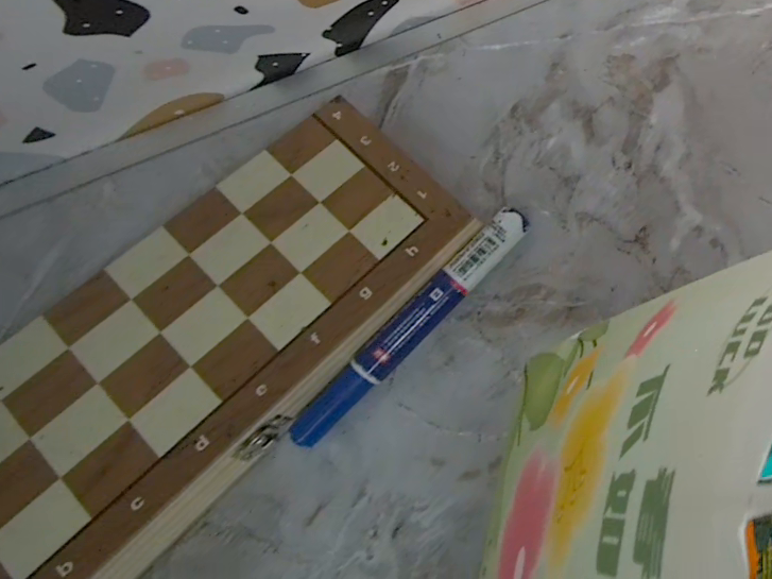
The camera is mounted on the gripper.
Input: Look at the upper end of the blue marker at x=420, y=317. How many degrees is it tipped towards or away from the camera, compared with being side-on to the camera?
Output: Towards by 6 degrees.
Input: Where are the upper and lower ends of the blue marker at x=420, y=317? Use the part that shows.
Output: x=522, y=214 and x=294, y=442
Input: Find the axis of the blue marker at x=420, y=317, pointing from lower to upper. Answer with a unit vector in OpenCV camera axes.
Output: (0.69, -0.71, -0.11)
